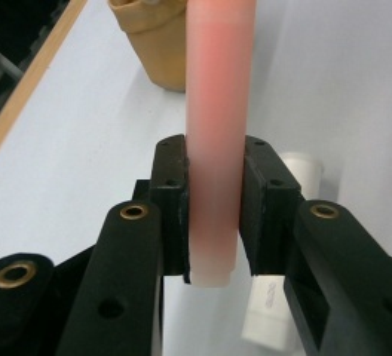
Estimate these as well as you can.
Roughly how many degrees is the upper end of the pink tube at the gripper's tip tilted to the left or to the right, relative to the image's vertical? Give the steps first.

Ends: upper (218,0); lower (214,286)
Result: to the right by 1 degree

